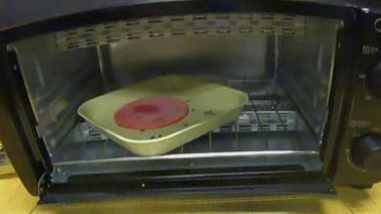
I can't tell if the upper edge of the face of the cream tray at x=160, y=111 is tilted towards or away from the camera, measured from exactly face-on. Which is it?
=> away from the camera
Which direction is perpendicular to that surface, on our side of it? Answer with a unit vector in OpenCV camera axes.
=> x=-0.06, y=-0.84, z=-0.54
